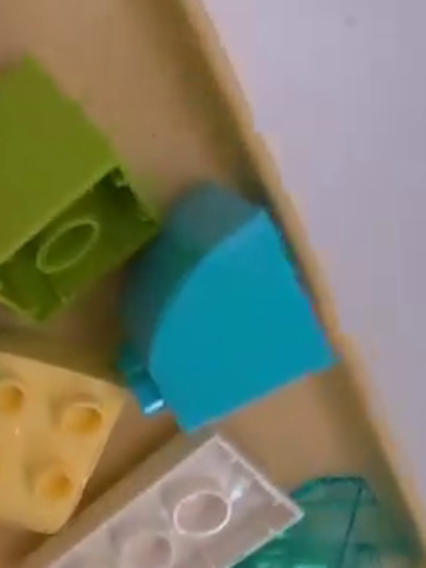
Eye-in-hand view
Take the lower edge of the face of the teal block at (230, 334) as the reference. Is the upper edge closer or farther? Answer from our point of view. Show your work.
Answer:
Normal (right, down, forward): x=0.29, y=0.32, z=-0.90
Result: Closer
